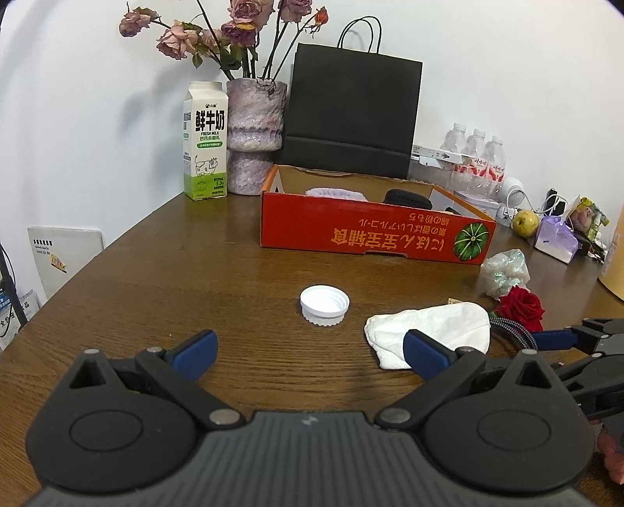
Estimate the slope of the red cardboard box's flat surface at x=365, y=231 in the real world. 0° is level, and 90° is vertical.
88 deg
